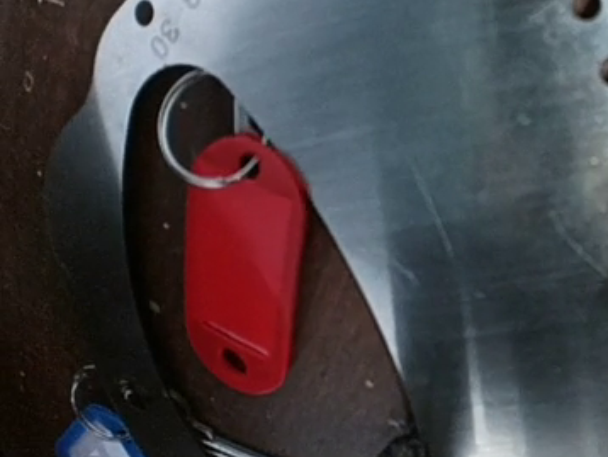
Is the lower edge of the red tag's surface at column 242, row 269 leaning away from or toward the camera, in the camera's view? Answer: away from the camera
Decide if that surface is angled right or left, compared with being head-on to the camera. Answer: left
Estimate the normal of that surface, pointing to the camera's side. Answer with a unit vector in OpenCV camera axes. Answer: [-0.45, 0.34, -0.83]
